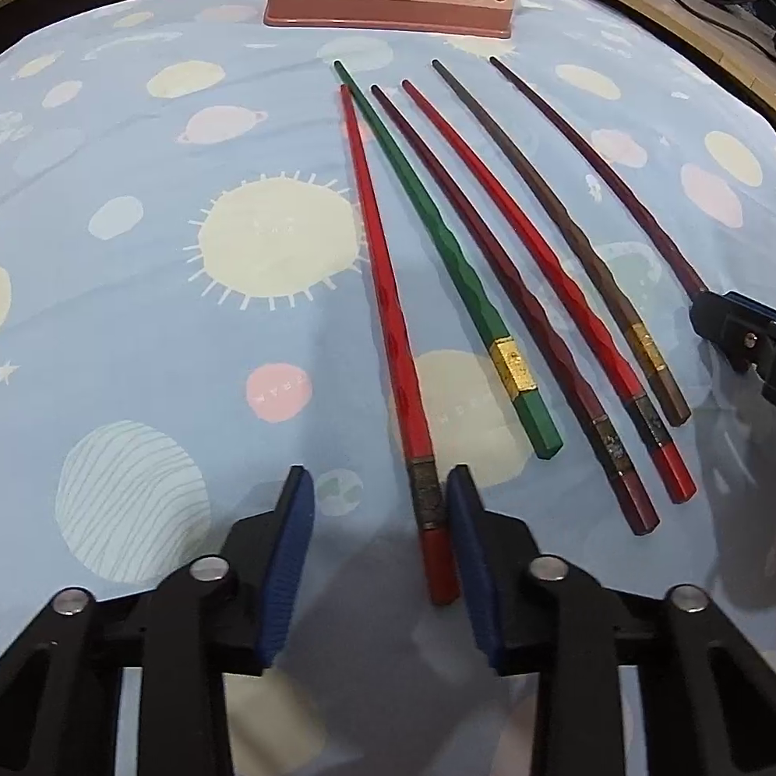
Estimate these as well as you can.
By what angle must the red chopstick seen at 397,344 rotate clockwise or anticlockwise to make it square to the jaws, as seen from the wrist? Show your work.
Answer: Ends: upper 343,85; lower 446,604
Axis, lower to upper (right, down, forward): x=-0.16, y=-0.90, z=0.42
Fingers: x=-0.03, y=-0.33, z=0.94
Result: turn it 12° clockwise
